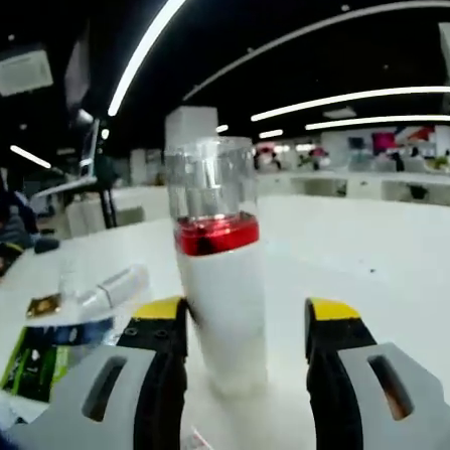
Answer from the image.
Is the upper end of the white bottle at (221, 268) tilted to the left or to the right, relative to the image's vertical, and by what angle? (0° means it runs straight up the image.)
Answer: To the left by 9°
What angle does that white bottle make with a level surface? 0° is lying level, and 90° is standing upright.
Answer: 88°
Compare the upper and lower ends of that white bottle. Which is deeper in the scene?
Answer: The lower end
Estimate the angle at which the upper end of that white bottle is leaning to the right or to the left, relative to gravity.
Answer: To the left by 1°
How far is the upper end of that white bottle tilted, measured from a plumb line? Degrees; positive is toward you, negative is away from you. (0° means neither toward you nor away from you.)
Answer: -2
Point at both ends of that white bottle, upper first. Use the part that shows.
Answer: (205, 135) and (246, 398)
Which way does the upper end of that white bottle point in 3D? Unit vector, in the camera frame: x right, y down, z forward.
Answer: (-0.12, -0.97, -0.20)
